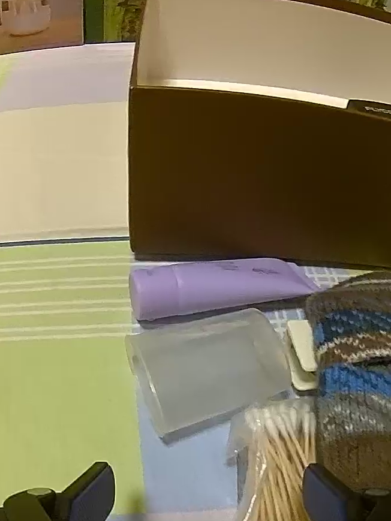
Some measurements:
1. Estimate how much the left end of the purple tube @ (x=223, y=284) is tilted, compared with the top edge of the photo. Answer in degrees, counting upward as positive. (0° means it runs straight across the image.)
-7
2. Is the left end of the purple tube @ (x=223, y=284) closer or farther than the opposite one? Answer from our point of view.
closer
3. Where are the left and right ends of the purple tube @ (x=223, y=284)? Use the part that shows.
(x=130, y=296) and (x=316, y=275)
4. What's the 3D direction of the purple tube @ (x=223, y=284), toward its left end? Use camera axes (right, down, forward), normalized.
x=-0.94, y=0.09, z=-0.33
